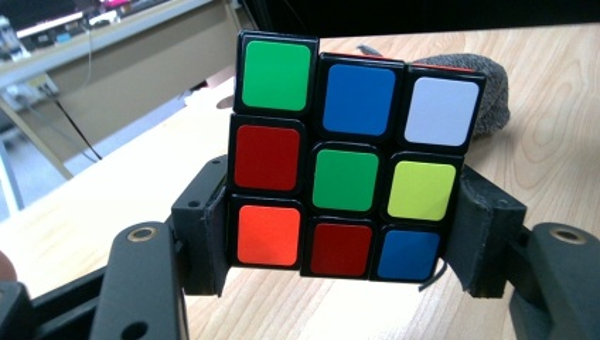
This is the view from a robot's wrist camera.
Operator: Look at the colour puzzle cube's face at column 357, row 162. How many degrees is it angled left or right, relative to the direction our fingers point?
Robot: 1 degree left
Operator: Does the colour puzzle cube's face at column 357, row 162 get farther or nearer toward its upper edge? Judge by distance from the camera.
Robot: nearer
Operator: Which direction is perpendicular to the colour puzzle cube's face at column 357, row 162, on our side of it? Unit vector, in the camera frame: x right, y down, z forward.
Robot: (-0.01, 0.24, -0.97)
